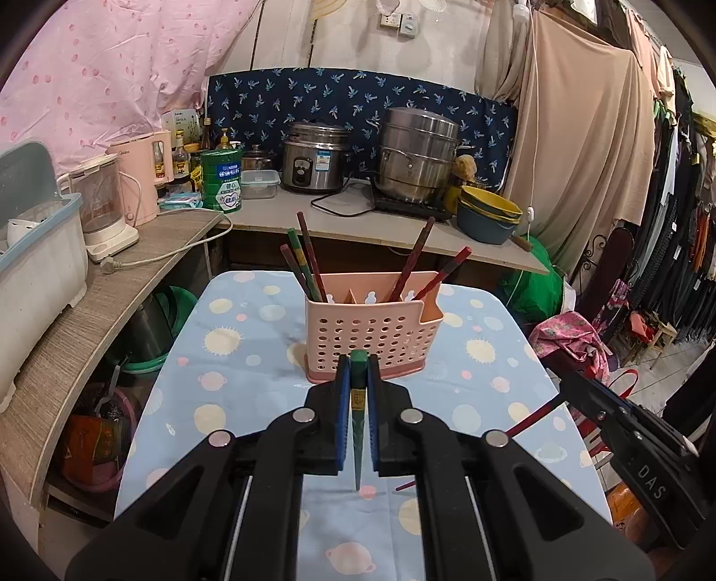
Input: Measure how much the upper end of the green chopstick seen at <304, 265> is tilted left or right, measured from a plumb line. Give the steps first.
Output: Ends: upper <290, 228>; lower <318, 302>
Axis, lower to upper (right, down, forward): x=-0.23, y=-0.78, z=-0.58
Up: x=0.13, y=-0.81, z=-0.57
Result: left by 21°
